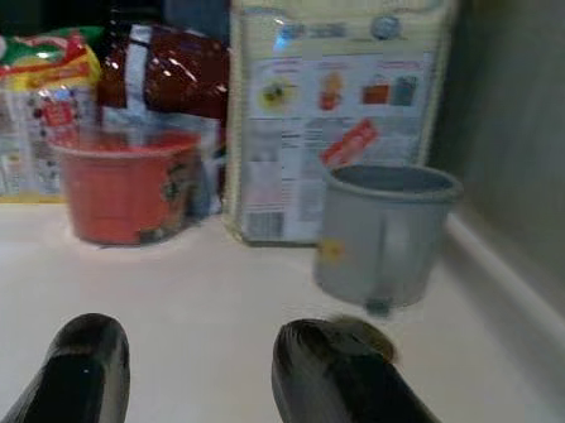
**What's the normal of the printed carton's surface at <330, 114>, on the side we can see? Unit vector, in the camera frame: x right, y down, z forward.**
x=0.08, y=0.30, z=-0.95

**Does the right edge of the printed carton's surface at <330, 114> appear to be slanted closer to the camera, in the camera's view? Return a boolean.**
False

